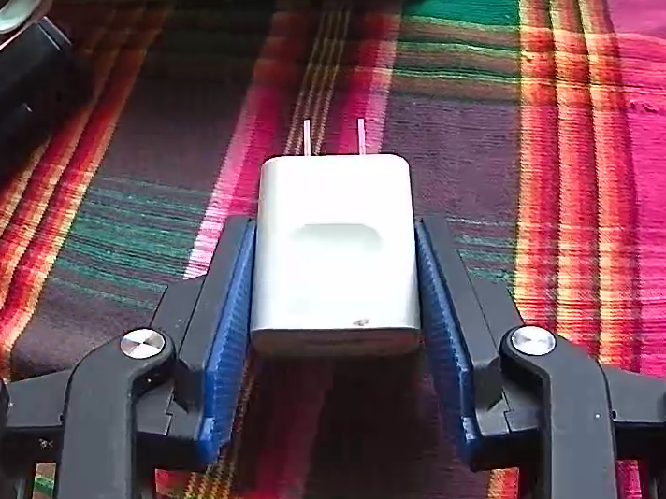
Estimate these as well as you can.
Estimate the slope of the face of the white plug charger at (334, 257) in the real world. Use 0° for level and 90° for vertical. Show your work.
Normal (right, down, forward): x=-0.05, y=-0.39, z=-0.92
Up: x=-0.08, y=-0.39, z=-0.92
Result: 2 deg
